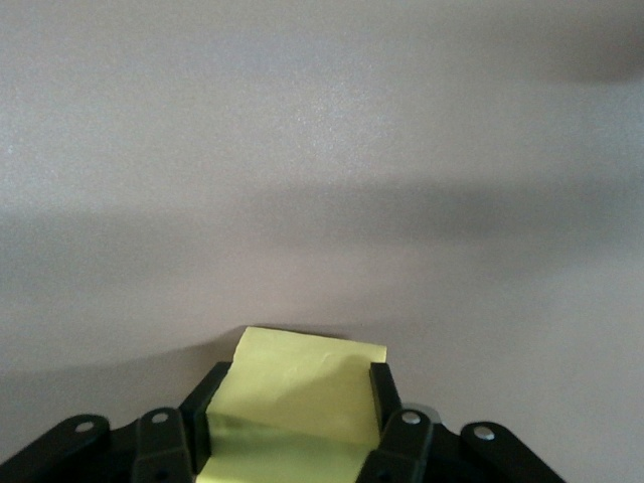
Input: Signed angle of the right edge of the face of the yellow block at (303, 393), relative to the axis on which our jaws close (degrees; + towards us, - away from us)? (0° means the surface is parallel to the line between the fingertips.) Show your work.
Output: Normal (right, down, forward): [0.09, -0.94, -0.32]
Line between the fingertips: [1.00, -0.02, -0.01]
Result: -7
